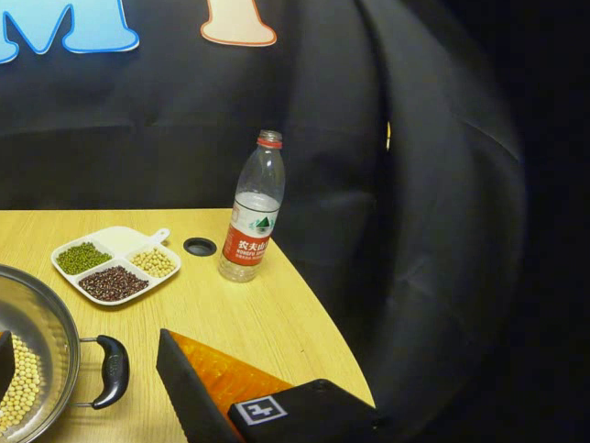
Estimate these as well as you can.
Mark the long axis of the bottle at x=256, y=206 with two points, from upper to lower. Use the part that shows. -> x=269, y=130 and x=234, y=281
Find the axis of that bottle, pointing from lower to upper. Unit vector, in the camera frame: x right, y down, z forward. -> (0.26, -0.93, -0.26)
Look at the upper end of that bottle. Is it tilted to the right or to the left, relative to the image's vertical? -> right
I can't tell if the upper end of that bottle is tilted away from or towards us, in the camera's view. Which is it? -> towards
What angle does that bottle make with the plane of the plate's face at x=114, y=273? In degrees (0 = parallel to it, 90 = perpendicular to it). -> 80 deg
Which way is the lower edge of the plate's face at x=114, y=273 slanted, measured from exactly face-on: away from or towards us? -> towards
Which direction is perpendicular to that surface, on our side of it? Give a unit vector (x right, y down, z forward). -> (0.27, -0.86, -0.43)
